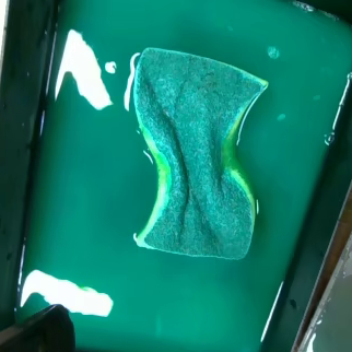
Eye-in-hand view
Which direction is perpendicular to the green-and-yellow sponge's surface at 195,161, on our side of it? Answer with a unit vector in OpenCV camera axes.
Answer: (-0.09, 0.20, -0.98)
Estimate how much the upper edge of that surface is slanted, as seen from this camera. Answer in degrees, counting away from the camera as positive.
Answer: -9
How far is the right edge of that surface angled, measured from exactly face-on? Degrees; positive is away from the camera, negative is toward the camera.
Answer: -2
